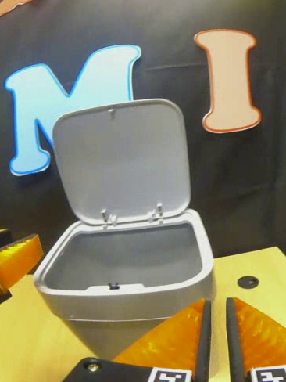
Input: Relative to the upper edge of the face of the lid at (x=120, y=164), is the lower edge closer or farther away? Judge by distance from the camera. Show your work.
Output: Normal (right, down, forward): [-0.03, 0.41, -0.91]
Result: farther away
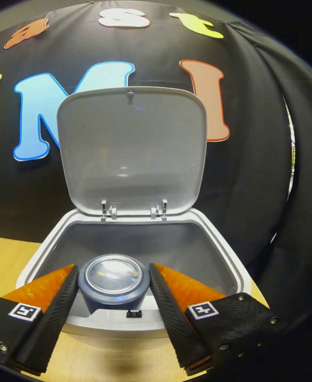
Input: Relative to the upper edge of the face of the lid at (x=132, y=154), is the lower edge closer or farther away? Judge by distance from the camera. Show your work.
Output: Normal (right, down, forward): [0.16, 0.46, -0.88]
Result: farther away
